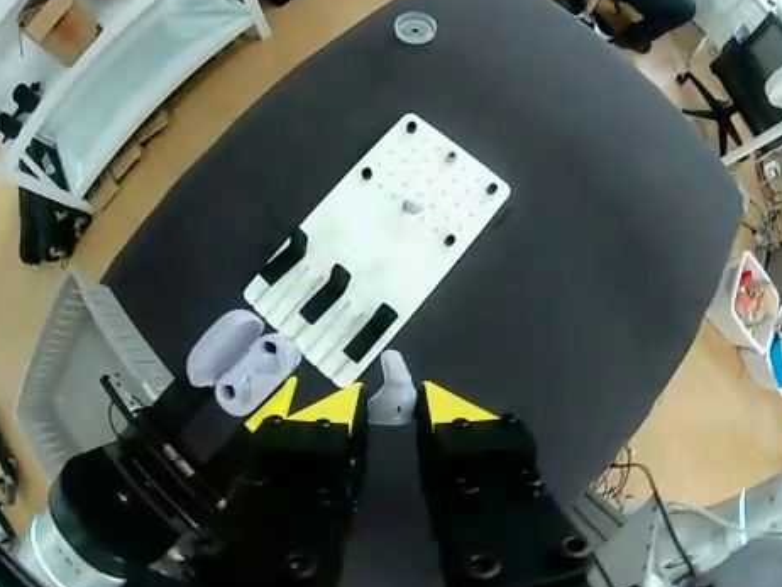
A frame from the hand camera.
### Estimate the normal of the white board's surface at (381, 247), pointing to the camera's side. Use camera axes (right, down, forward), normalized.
x=-0.01, y=-0.06, z=-1.00

